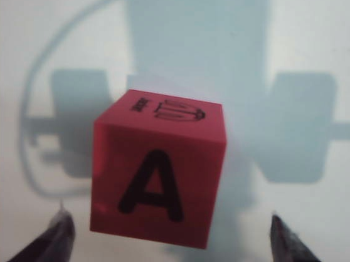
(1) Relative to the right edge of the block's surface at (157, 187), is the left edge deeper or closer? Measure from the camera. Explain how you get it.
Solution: Normal (right, down, forward): [-0.12, 0.37, -0.92]
Result: Deeper
